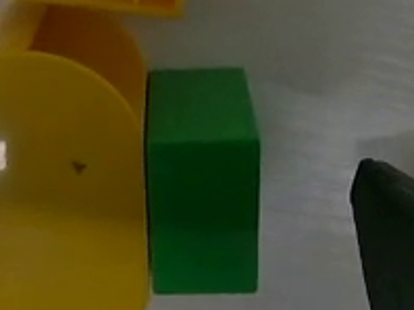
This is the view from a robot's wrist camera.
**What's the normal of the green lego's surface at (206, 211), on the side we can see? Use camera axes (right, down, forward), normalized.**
x=0.04, y=0.47, z=-0.88

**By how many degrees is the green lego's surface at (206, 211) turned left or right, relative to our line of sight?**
Right by 2°

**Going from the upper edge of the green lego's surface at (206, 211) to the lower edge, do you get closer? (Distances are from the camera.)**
No

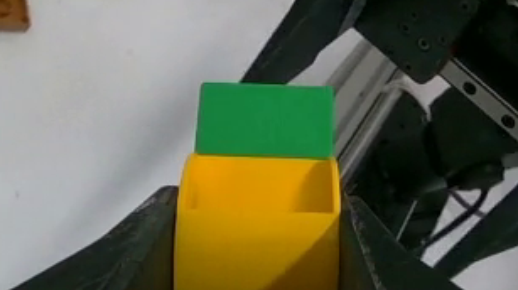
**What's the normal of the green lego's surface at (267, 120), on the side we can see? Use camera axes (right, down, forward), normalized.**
x=0.00, y=-0.47, z=-0.88

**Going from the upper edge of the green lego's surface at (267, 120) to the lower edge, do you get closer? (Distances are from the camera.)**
Yes

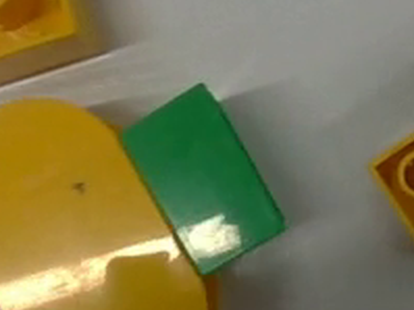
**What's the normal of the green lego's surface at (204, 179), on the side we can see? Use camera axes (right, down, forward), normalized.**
x=-0.13, y=-0.05, z=-0.99

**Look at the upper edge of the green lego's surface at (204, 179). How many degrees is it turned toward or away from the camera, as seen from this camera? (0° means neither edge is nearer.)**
Away by 1°

